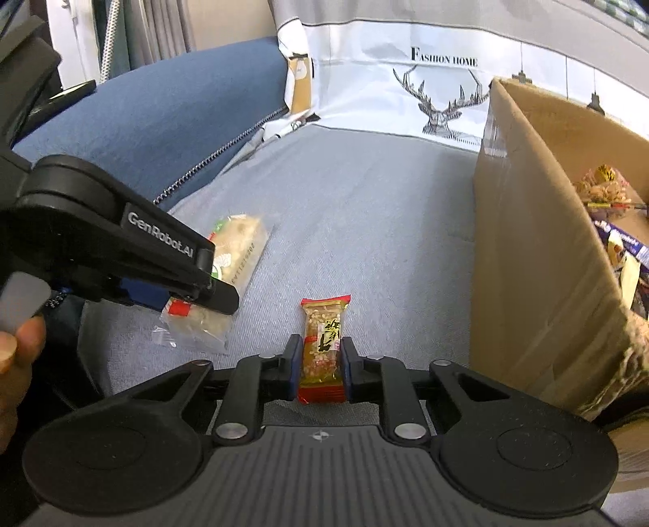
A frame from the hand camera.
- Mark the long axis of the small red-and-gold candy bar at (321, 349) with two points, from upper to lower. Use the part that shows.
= (322, 294) and (320, 404)
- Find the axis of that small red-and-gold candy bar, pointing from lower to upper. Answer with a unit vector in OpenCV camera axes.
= [0.01, -0.54, 0.84]
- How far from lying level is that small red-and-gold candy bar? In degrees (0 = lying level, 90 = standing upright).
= 12 degrees.
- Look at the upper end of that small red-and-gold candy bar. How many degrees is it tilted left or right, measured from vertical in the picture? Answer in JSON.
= {"direction": "right", "degrees": 1}
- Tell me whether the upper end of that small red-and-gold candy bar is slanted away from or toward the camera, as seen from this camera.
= Away.
